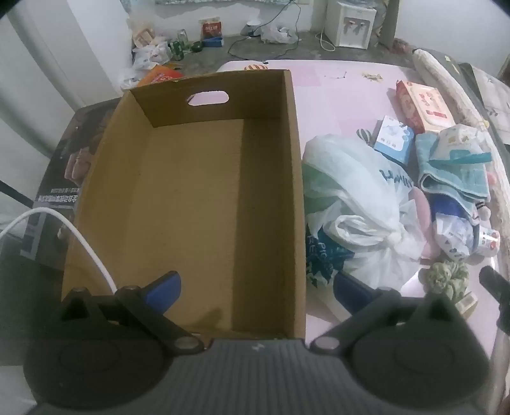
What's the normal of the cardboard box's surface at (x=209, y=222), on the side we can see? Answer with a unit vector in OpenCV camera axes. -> (-0.08, -0.40, -0.91)
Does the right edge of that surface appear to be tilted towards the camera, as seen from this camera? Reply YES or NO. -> YES
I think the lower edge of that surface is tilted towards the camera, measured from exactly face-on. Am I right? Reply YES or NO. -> YES
